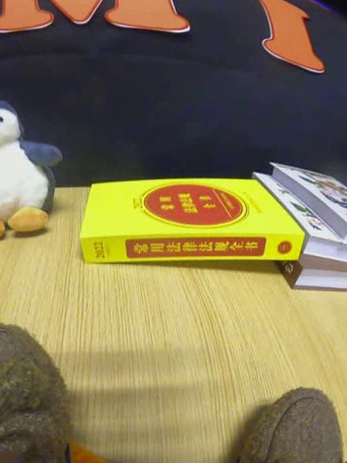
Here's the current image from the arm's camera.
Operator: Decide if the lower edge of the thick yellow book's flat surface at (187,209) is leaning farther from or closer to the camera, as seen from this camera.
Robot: Closer to the camera
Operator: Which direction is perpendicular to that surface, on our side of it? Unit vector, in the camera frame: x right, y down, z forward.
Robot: x=0.00, y=-0.85, z=-0.53
